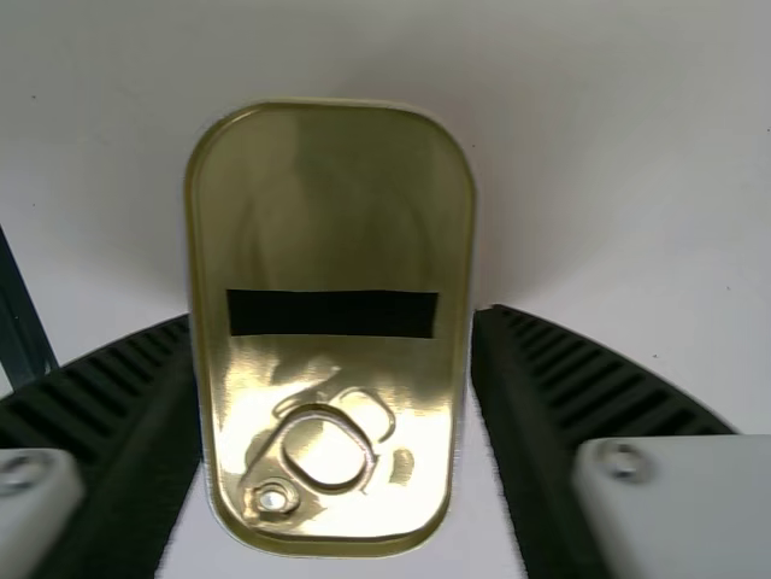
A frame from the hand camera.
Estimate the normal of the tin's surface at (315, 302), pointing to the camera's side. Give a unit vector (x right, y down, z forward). (-0.01, 0.28, -0.96)
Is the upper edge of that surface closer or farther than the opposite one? closer
